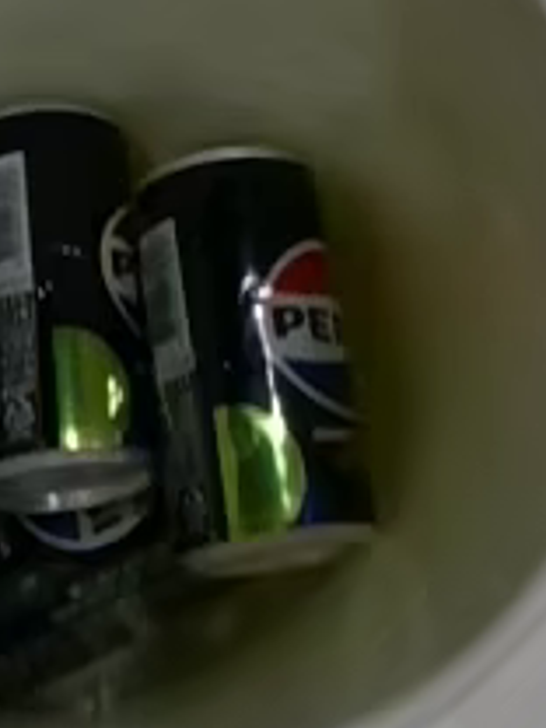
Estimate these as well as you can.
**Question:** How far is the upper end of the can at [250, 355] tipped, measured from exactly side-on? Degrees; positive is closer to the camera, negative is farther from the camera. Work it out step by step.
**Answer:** Ends: upper [216, 150]; lower [284, 568]
Axis, lower to upper (right, down, forward): x=-0.16, y=-0.92, z=0.35
Result: -21

